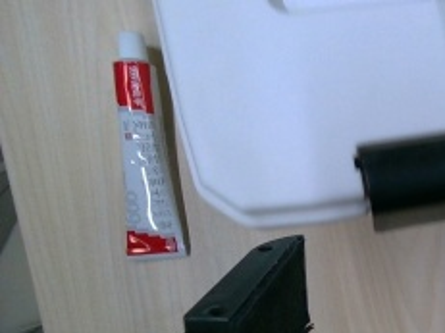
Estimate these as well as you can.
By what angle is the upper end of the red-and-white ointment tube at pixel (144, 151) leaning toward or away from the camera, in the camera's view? 2° away from the camera.
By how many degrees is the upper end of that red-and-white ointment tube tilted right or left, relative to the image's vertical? 7° left.
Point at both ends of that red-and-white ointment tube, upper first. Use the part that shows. (128, 32) and (158, 258)
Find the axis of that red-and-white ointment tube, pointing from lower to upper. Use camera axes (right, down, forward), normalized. x=-0.07, y=-1.00, z=0.00
